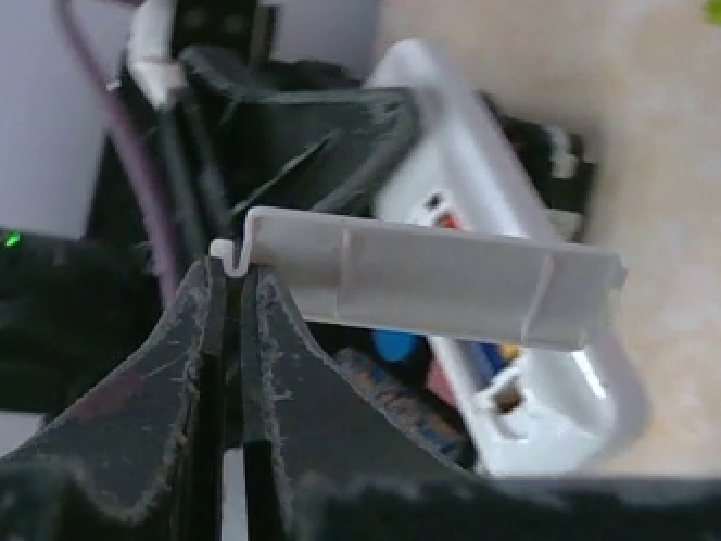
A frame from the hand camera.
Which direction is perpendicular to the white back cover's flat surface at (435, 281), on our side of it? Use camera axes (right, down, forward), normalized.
[0.04, 0.30, -0.95]
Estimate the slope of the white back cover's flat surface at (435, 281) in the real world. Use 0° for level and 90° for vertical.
66°
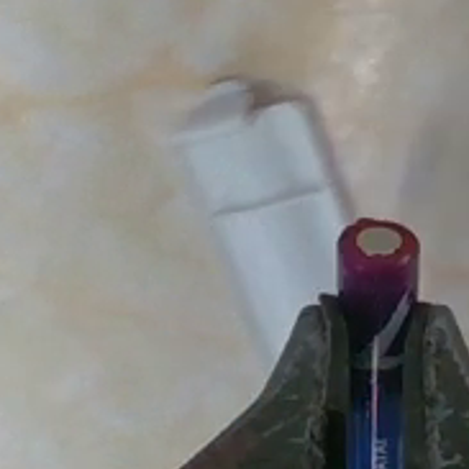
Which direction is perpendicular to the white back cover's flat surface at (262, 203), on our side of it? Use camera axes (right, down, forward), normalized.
[-0.32, 0.43, -0.84]
